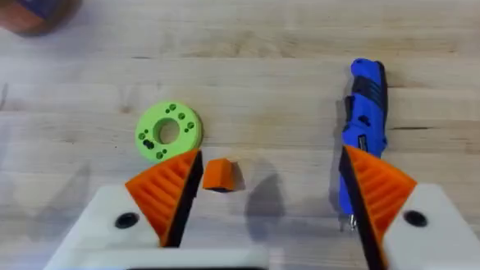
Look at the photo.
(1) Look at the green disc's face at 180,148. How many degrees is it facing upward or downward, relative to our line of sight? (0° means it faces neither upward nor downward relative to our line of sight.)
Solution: up by 12 degrees
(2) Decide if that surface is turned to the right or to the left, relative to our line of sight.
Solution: left
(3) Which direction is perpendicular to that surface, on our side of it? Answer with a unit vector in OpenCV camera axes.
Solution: (-0.17, -0.23, -0.96)
